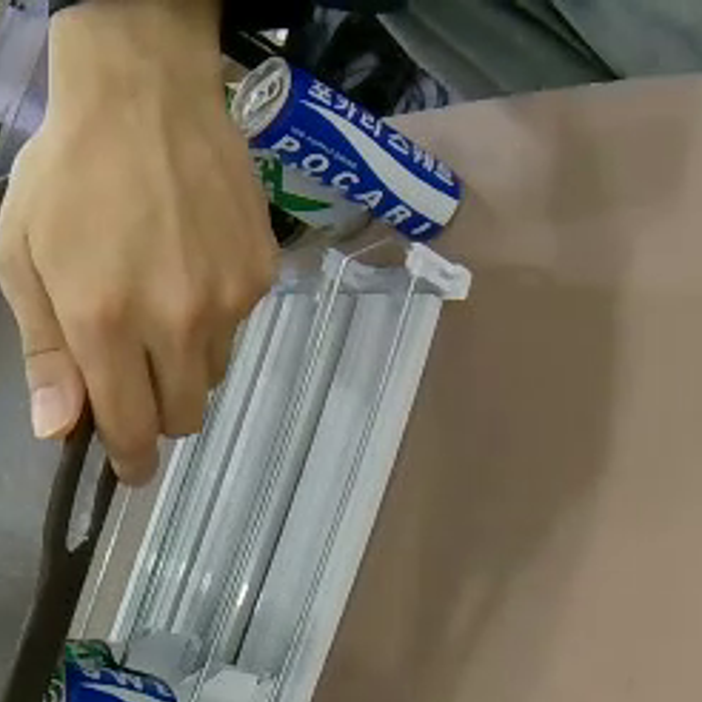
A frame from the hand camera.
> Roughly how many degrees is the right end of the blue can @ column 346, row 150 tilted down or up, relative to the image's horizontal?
Down by 32 deg.
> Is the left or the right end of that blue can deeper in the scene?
The right end.
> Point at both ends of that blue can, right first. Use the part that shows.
column 450, row 219 and column 240, row 87
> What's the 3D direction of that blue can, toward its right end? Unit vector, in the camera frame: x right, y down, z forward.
(0.72, 0.38, 0.58)
